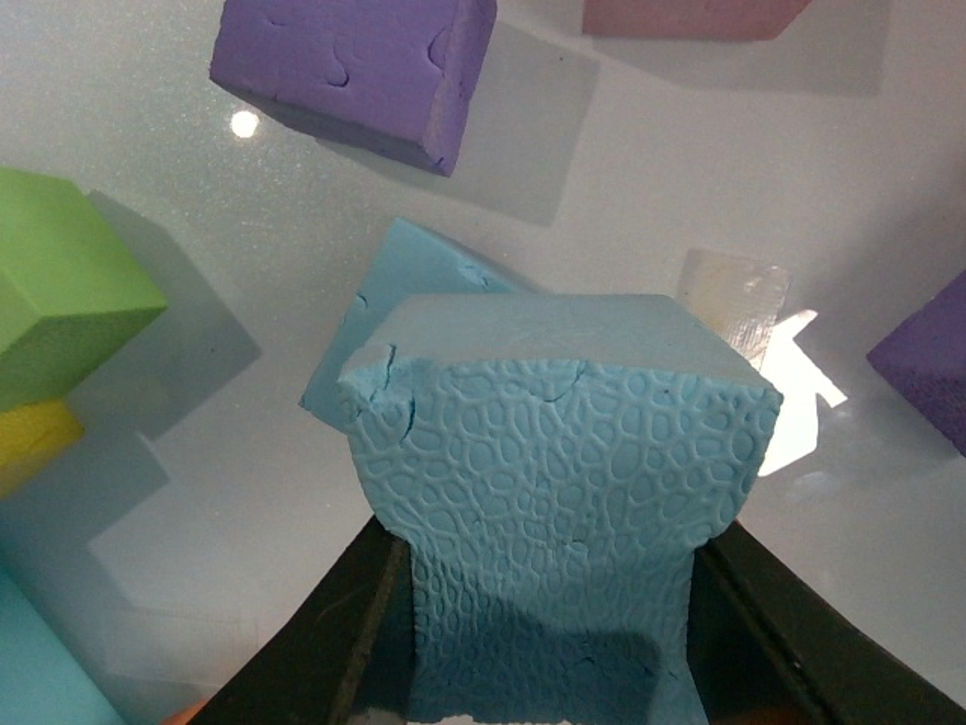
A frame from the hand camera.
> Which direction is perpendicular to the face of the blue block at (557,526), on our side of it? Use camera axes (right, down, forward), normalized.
[-0.04, 0.26, -0.96]
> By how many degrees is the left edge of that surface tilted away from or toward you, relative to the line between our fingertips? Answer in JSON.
{"direction": "away", "degrees": 3}
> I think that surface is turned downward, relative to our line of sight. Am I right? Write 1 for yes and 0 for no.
1
